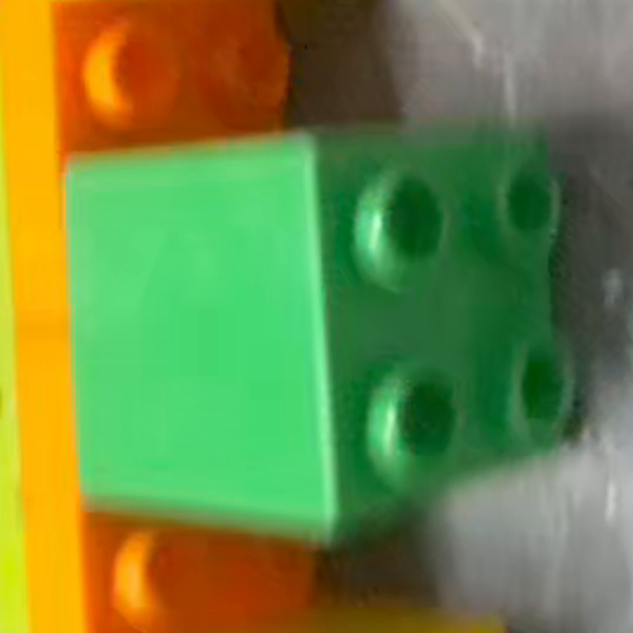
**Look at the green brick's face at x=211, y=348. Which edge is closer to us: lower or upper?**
Upper.

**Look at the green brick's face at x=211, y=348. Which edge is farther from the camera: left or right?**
Left.

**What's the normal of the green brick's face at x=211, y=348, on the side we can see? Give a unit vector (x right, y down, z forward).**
(-0.71, 0.11, -0.70)

